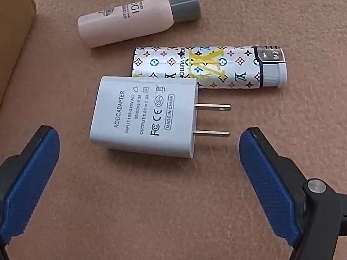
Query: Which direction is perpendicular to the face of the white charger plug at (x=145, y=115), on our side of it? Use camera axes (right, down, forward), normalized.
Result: [-0.13, -0.21, -0.97]
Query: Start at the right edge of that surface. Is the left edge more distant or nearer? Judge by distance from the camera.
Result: more distant
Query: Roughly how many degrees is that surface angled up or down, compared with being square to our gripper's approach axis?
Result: up by 43 degrees
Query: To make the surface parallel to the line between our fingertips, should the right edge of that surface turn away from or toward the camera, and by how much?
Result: turn it away from the camera by 13 degrees
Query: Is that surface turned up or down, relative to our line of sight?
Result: up
